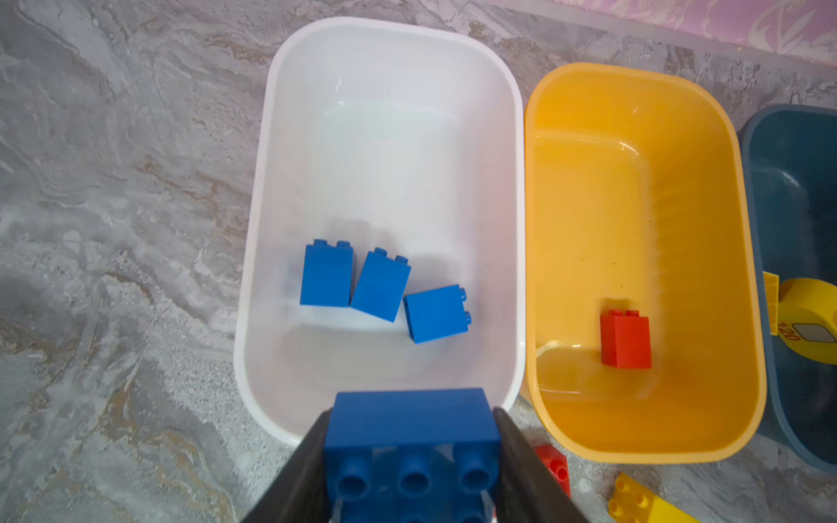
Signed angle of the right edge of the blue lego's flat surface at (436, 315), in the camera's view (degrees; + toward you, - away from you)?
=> -11
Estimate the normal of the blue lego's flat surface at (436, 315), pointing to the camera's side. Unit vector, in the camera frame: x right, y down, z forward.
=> [0.13, -0.10, -0.99]
